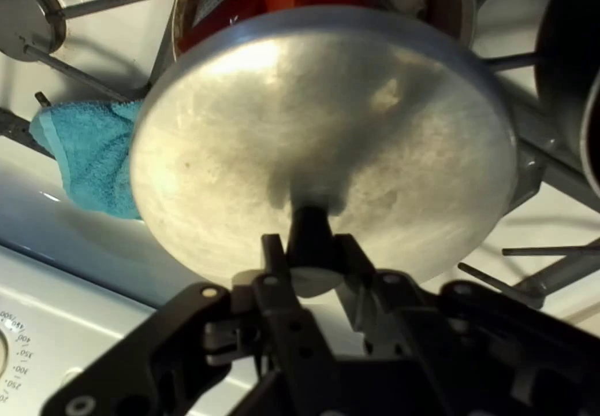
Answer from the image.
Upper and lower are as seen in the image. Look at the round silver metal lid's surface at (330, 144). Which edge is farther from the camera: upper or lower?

Lower.

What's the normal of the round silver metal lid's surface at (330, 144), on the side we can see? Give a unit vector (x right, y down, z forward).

[0.01, 0.70, -0.72]

